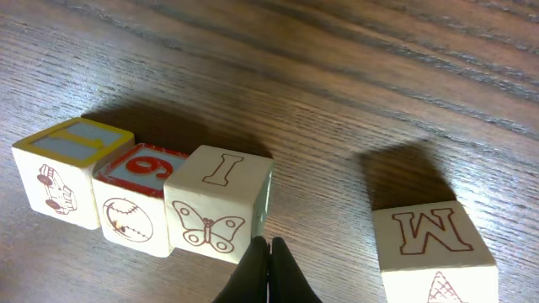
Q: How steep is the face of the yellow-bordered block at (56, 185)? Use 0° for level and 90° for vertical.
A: 3 degrees
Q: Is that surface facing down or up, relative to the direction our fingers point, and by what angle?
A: 0 degrees
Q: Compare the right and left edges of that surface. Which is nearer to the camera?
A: Right
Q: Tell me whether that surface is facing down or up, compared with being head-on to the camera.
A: Down
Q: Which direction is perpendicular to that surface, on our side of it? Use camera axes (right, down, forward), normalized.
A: (-0.22, 0.41, -0.89)
